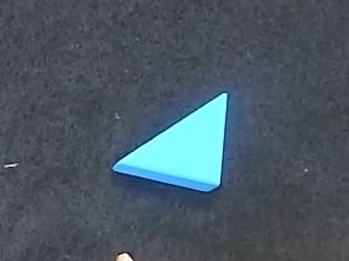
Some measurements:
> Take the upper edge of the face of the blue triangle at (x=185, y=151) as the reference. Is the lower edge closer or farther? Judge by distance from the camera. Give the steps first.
Normal (right, down, forward): [0.36, -0.32, -0.88]
Result: Closer.
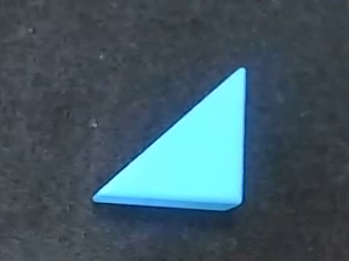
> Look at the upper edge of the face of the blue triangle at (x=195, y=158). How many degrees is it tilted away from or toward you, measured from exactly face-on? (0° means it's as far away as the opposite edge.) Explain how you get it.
Normal (right, down, forward): [0.35, -0.25, -0.90]
Result: Away by 13 deg.
